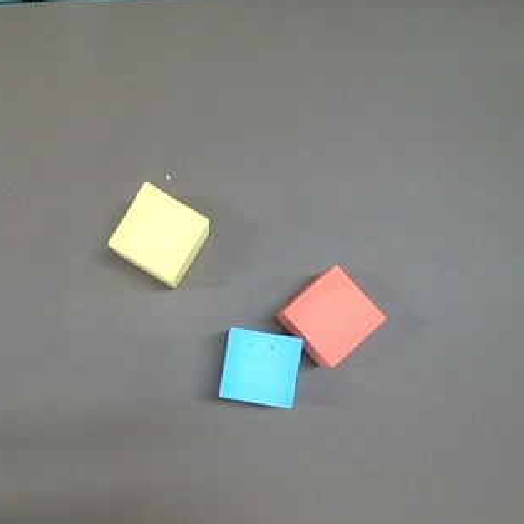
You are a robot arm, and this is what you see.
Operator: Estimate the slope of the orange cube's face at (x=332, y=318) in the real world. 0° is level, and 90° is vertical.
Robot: 1 deg
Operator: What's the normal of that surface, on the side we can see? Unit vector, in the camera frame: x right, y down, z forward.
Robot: (0.06, -0.12, -0.99)
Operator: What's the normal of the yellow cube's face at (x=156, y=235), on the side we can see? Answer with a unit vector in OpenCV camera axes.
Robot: (0.07, -0.13, -0.99)
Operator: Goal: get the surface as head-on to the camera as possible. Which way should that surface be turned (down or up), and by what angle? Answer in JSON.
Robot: {"turn": "down", "degrees": 10}
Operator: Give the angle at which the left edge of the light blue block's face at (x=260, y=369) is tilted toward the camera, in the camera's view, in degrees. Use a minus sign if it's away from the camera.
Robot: 2
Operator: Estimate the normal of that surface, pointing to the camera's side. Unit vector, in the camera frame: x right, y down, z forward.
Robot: (0.04, -0.13, -0.99)
